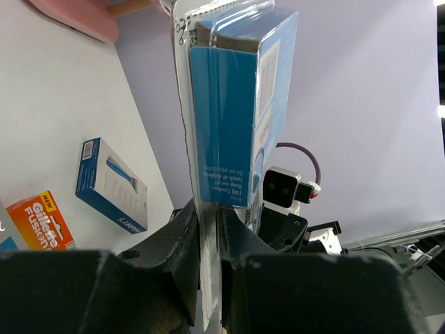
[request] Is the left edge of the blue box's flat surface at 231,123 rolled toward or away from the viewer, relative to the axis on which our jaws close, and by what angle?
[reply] Away by 6°.
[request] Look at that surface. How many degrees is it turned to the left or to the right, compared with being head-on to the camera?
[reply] Left by 5°.
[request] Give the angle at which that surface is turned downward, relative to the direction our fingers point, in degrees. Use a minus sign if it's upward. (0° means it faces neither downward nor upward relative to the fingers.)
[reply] -16
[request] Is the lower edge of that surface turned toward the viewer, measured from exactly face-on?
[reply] Nope.
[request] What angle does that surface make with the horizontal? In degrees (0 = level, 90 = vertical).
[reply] 79°.
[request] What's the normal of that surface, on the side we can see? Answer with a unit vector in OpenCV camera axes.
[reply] (-0.11, 0.56, -0.82)
